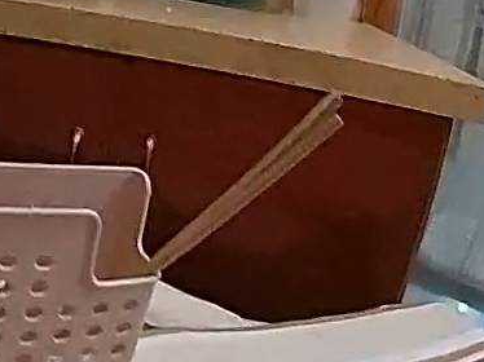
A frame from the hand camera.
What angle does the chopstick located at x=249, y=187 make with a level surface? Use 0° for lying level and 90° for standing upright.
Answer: 55 degrees
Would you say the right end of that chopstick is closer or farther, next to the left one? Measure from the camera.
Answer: Closer
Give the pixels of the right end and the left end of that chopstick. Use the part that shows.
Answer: x=345, y=100 and x=149, y=270
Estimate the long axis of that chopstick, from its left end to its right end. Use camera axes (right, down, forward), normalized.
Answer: (0.74, -0.62, -0.26)
